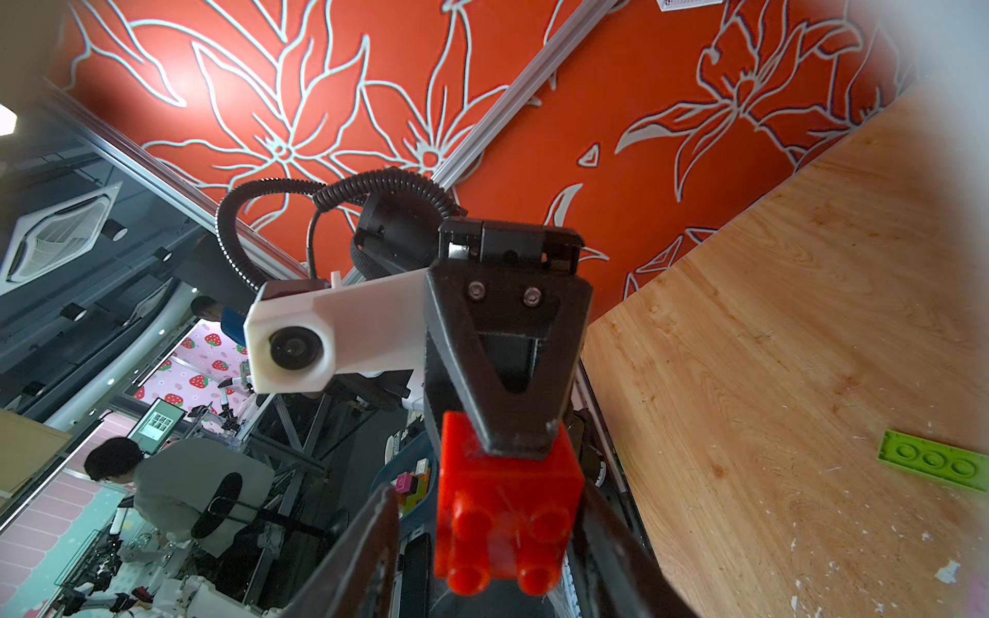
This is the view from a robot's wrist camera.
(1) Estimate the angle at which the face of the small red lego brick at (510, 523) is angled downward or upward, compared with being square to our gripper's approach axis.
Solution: 20° upward.
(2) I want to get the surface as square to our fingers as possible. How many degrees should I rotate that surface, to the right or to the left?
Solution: Turn it 3° to the left.
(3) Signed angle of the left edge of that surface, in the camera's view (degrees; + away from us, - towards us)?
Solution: -8
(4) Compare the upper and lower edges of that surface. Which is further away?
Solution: The lower edge.
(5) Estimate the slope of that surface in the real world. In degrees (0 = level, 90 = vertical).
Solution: 70°.
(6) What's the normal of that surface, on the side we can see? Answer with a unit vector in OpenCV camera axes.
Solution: x=0.07, y=0.14, z=-0.99
